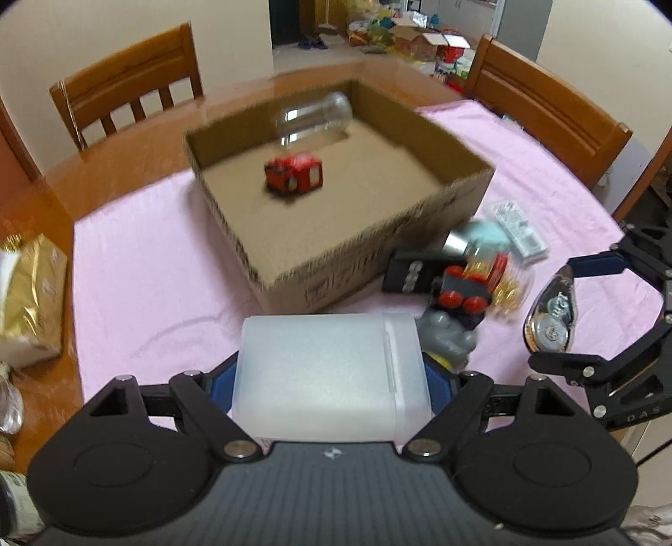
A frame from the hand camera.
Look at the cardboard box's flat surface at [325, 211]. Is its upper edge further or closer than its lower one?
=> further
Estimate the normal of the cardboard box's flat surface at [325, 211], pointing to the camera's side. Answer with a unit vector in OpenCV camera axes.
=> [0.01, -0.56, -0.83]
